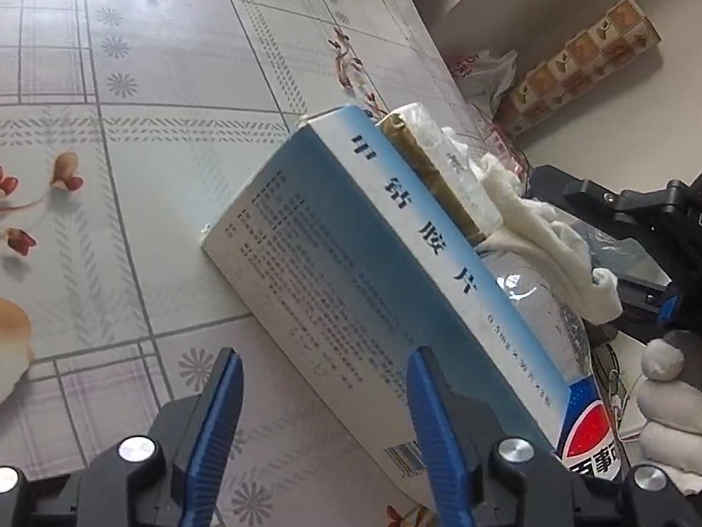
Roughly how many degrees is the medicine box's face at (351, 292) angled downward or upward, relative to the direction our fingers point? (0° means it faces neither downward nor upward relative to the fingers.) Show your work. Normal (right, down, forward): (-0.44, 0.43, -0.79)
Fingers: (-0.08, -0.29, 0.95)
Result: 13° downward
